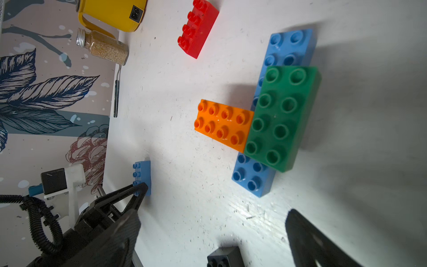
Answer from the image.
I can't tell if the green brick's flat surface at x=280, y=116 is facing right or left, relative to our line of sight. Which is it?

Left.

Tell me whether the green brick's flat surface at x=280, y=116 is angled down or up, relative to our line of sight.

Up.

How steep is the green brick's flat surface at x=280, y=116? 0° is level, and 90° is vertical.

3°.

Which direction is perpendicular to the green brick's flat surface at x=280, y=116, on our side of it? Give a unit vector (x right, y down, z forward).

[-0.64, -0.08, -0.77]

